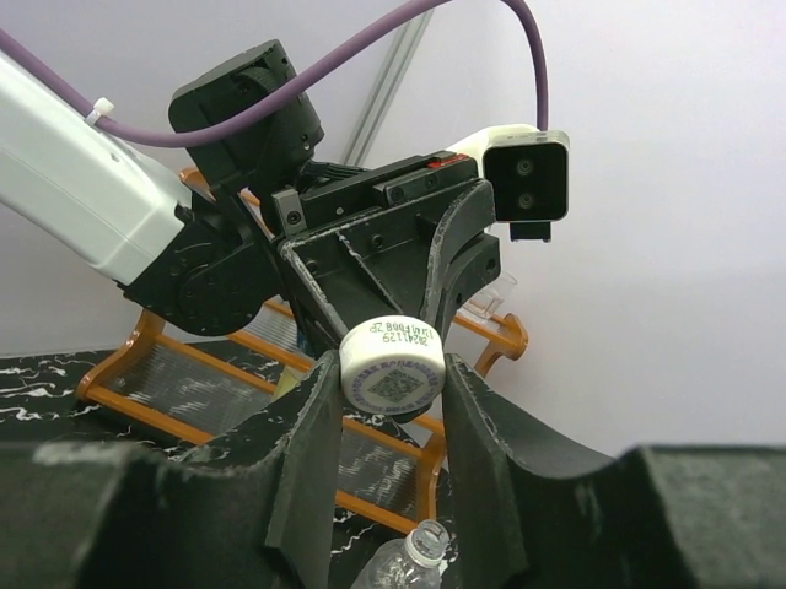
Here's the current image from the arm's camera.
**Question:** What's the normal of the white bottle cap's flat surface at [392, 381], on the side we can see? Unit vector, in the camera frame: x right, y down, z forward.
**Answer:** [0.07, 0.70, -0.72]

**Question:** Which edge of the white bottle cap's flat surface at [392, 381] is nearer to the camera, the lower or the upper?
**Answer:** Upper

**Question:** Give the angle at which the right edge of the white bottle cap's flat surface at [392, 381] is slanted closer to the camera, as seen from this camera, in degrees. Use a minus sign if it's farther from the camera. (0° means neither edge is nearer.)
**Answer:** -7

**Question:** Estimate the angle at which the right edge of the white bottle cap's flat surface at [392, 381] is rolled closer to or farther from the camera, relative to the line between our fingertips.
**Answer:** Farther by 4 degrees

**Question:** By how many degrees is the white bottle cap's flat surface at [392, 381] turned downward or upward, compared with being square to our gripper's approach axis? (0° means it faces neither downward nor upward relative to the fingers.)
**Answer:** Up by 5 degrees

